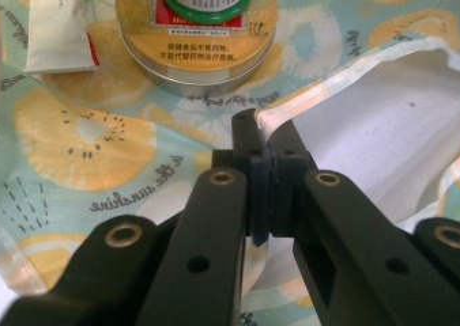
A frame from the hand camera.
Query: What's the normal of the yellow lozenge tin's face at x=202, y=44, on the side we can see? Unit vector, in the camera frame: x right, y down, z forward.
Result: x=0.09, y=-0.22, z=-0.97
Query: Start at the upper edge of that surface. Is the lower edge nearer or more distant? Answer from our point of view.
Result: nearer
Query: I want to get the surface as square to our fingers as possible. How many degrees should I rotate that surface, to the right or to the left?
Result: turn it left by 8°
